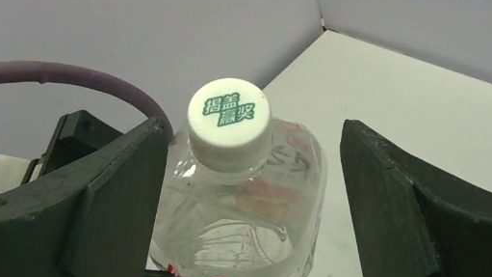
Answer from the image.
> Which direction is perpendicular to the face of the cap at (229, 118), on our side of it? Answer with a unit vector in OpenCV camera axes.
[-0.02, -0.43, -0.90]
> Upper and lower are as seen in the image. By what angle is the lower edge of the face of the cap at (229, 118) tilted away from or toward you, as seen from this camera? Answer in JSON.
{"direction": "toward", "degrees": 29}
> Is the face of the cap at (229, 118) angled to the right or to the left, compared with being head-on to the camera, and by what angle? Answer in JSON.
{"direction": "left", "degrees": 4}
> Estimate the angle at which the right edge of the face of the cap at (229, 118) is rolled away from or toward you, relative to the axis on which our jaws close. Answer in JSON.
{"direction": "none", "degrees": 0}
